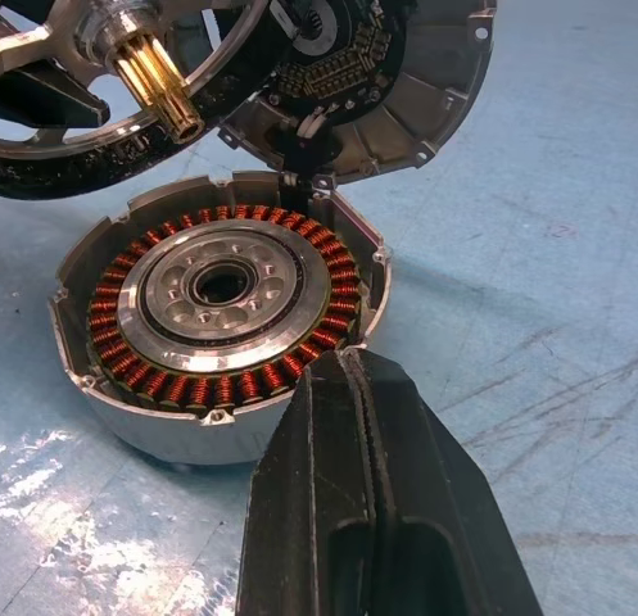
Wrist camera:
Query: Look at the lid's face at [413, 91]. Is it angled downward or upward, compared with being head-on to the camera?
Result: downward
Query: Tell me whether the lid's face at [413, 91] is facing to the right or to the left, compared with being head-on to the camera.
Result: to the left
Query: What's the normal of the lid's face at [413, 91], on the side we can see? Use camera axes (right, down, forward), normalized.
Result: [-0.48, 0.68, -0.56]
